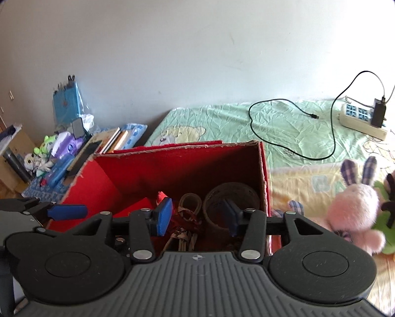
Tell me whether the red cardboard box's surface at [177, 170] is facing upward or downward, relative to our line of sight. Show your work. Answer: Normal (right, down, forward): (-0.17, 0.68, -0.71)
Result: Downward
